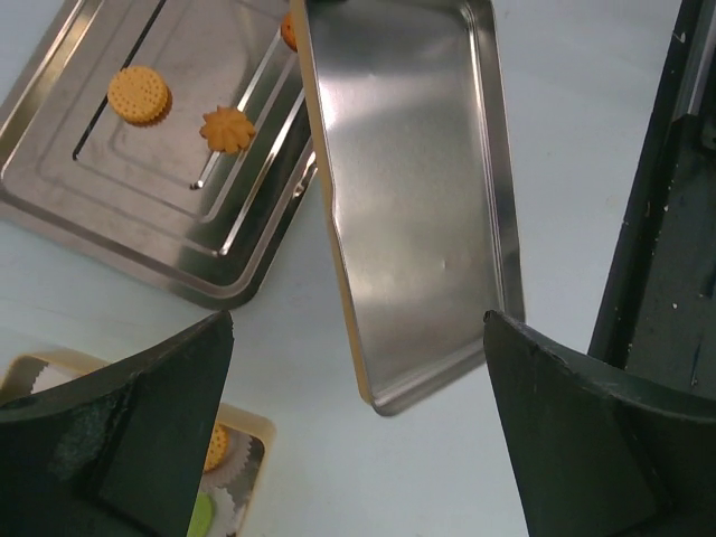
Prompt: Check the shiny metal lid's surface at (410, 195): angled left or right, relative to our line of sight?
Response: right

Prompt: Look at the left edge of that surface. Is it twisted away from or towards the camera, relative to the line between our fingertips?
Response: towards the camera

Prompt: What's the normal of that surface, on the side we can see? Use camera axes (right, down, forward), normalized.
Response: (0.57, 0.07, -0.82)

